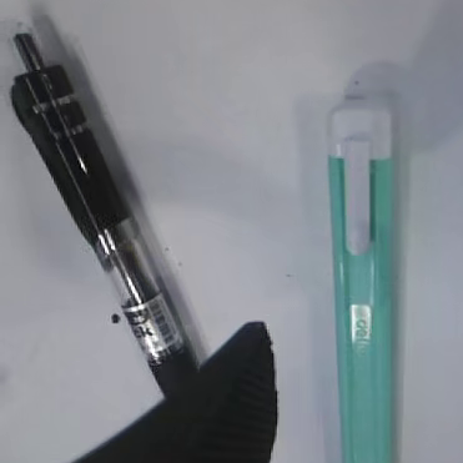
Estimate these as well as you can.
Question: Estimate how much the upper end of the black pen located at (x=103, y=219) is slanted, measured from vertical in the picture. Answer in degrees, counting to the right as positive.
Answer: -26

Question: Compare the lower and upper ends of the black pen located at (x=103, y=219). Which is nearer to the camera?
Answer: The upper end.

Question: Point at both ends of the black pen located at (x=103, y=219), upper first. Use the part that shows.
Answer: (x=14, y=35) and (x=183, y=386)

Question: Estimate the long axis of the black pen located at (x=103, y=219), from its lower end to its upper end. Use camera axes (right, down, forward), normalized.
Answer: (-0.35, -0.89, -0.29)

